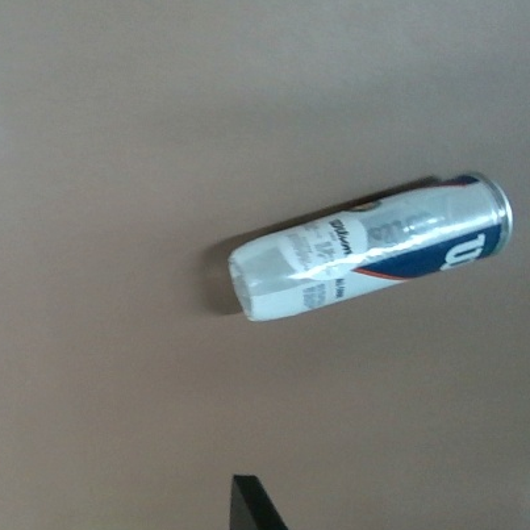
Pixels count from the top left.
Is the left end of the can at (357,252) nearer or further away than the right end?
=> Nearer.
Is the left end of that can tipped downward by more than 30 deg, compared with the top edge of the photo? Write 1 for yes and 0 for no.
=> 0
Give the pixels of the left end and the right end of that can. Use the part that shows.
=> (235,290) and (509,205)
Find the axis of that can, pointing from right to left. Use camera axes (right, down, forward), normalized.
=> x=-0.93, y=0.29, z=-0.23
